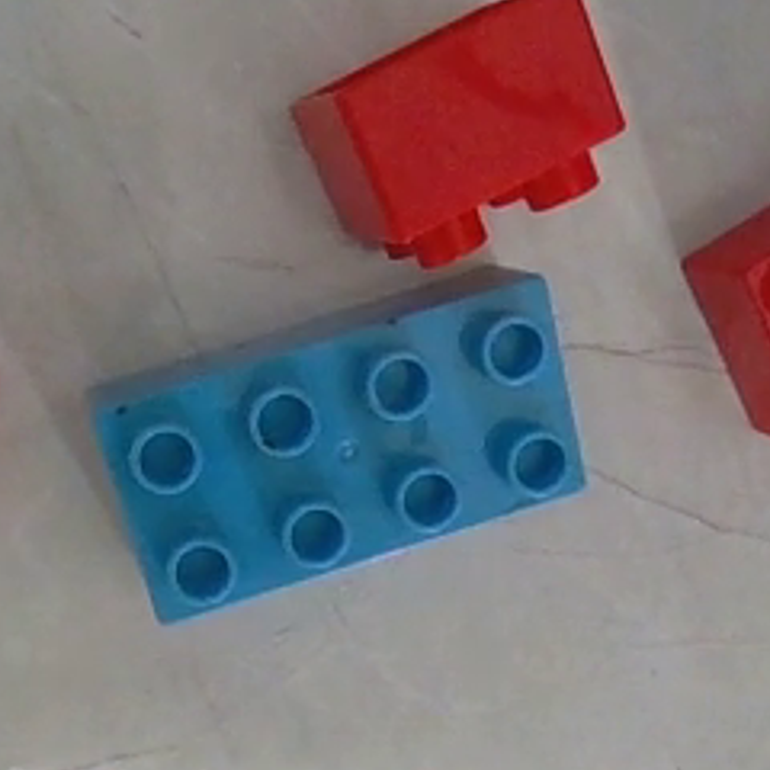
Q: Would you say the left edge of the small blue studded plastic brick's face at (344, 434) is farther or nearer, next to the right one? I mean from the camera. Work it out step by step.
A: Normal (right, down, forward): (0.26, 0.10, -0.96)
Result: Nearer.
